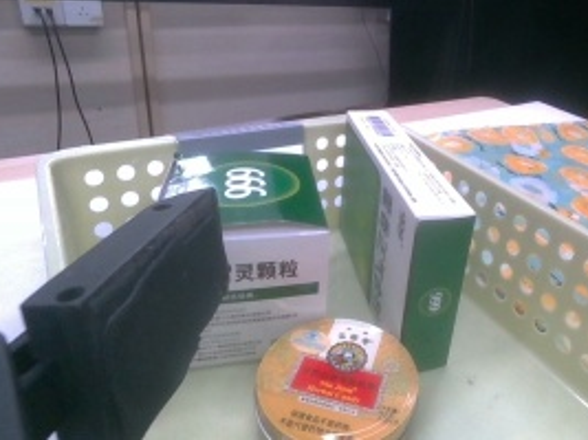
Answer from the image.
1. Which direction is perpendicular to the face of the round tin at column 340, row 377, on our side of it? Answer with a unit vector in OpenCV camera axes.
(0.01, -0.84, -0.54)
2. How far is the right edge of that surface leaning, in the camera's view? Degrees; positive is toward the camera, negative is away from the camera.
-3
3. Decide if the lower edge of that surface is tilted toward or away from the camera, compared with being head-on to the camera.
toward
